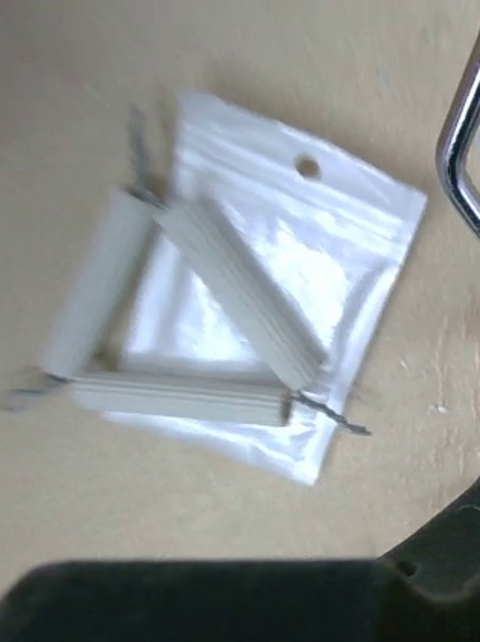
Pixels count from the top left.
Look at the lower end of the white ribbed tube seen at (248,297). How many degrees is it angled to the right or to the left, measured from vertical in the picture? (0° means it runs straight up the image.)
39 degrees right.
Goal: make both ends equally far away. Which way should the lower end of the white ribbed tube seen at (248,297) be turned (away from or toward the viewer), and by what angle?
Turn it 2 degrees toward the viewer.
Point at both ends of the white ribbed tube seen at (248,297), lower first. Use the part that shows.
(315,381) and (174,205)
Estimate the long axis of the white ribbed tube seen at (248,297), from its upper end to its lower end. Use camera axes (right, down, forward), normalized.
x=0.59, y=0.80, z=0.05
